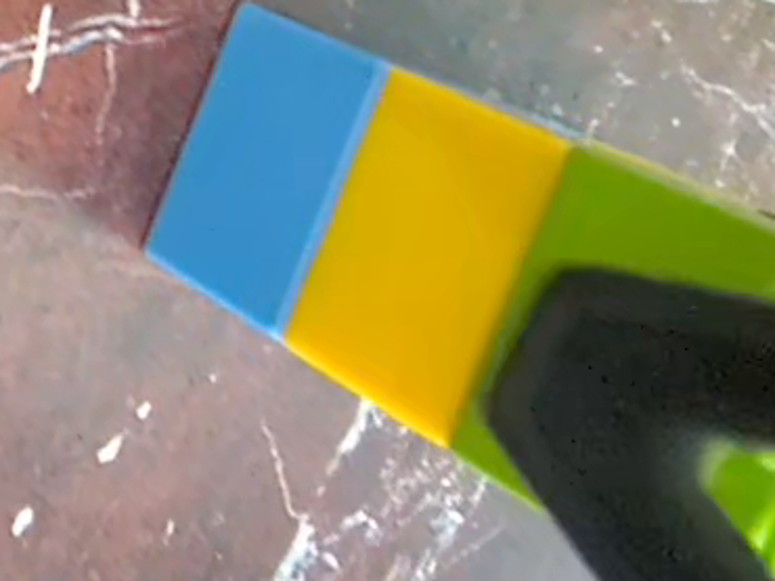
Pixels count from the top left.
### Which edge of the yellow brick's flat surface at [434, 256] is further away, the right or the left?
the left edge

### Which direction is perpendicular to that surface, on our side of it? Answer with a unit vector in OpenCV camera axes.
(-0.29, -0.02, -0.96)

